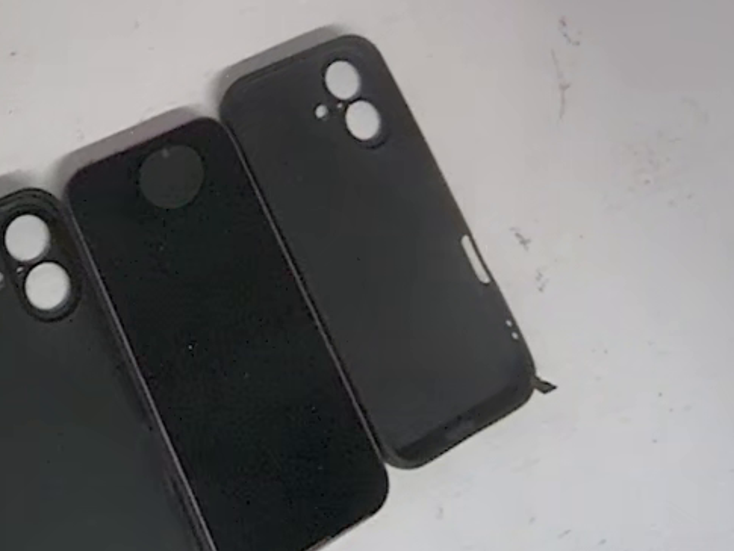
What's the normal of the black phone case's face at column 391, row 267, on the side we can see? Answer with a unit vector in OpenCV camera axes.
[0.47, -0.23, -0.85]
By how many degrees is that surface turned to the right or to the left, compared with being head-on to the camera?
31° to the right.
